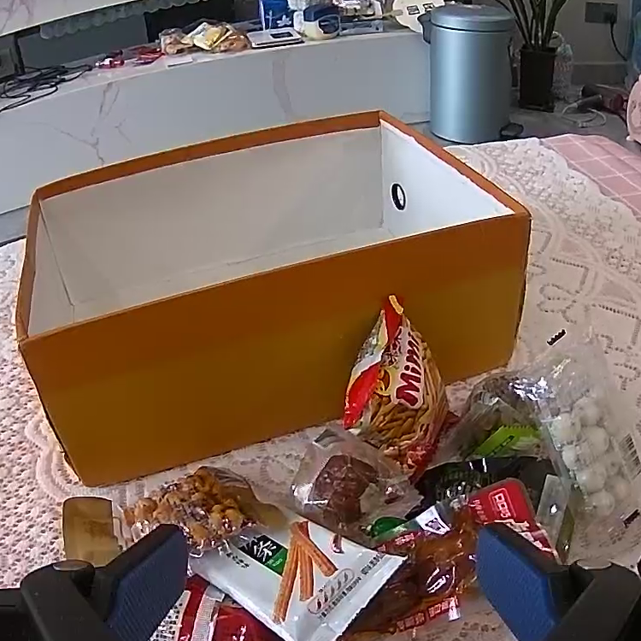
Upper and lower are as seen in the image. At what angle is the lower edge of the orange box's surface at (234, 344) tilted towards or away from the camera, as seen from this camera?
away by 36 deg
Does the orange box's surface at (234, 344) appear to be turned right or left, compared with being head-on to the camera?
right
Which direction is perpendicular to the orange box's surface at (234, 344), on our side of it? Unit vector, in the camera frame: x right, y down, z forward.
(0.33, 0.54, -0.77)
